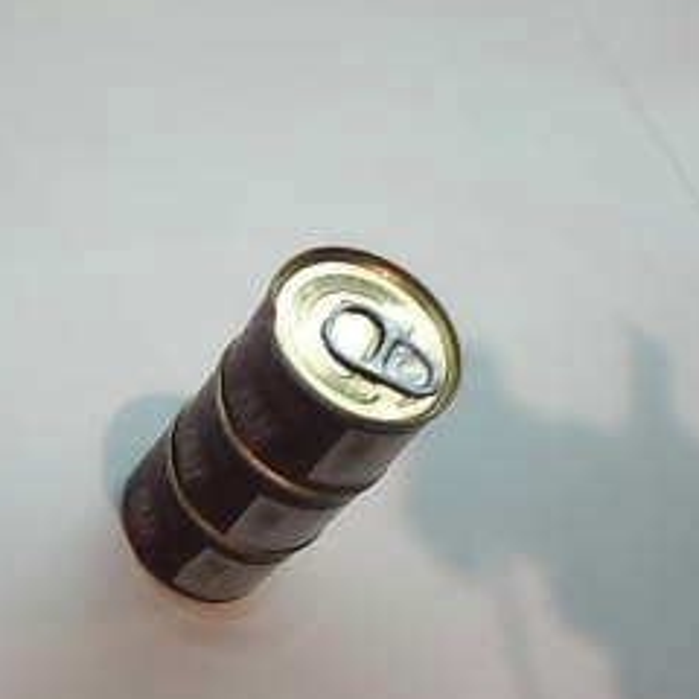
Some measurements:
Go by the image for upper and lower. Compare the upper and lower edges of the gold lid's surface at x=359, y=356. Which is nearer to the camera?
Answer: lower
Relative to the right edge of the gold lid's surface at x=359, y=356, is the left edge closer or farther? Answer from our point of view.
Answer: closer
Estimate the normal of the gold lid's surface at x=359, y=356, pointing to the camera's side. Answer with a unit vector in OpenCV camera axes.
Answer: [0.43, -0.54, -0.73]
